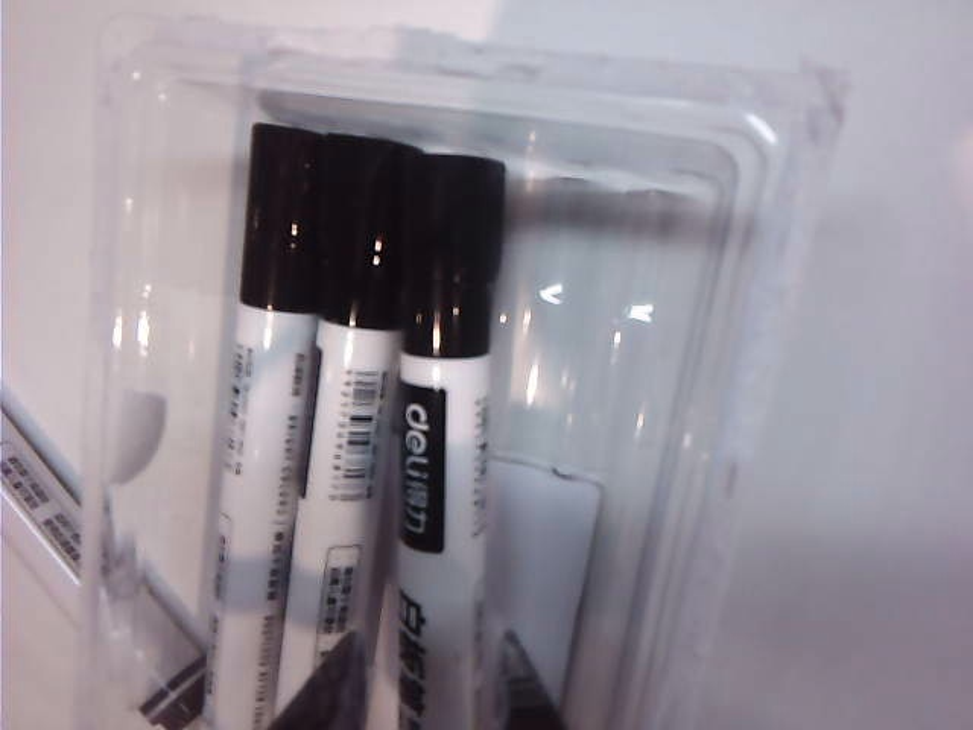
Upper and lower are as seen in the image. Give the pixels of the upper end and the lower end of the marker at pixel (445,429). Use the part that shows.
(452,155) and (437,729)
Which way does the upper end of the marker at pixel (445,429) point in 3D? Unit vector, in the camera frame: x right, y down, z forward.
[0.03, -0.99, -0.10]
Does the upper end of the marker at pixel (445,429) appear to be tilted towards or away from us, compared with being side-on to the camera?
towards
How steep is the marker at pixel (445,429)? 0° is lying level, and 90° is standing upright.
4°
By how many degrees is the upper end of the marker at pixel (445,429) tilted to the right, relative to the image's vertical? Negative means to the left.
1
